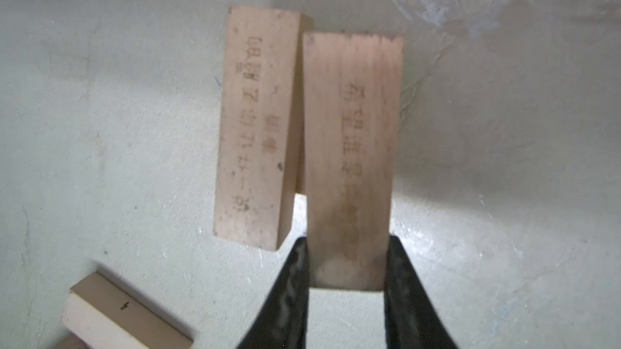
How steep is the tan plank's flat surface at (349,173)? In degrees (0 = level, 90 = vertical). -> 7 degrees
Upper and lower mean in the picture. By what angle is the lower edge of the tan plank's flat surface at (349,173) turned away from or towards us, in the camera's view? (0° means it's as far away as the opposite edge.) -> 21 degrees away
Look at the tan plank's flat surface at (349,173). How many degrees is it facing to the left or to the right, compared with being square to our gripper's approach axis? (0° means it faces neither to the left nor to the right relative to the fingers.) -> 5 degrees left
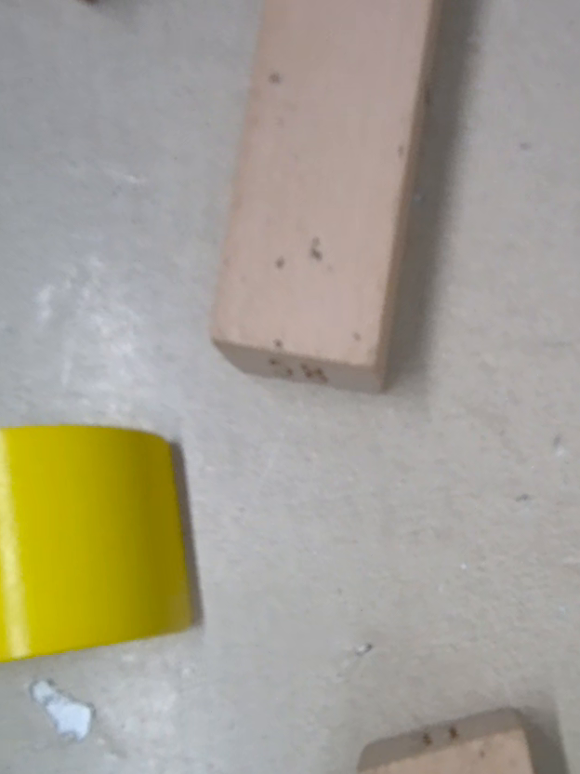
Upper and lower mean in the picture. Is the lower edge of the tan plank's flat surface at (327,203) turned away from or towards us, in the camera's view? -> towards
